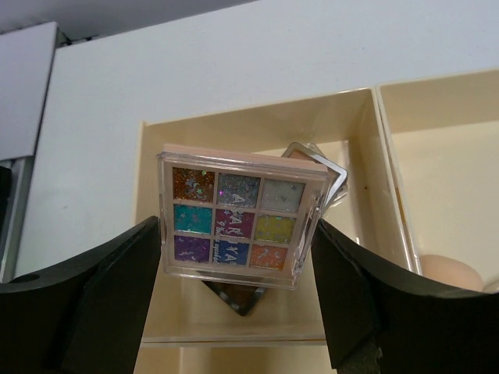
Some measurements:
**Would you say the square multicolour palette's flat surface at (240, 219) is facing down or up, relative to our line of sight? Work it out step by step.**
Normal (right, down, forward): (-0.04, 0.52, -0.85)
Result: Down

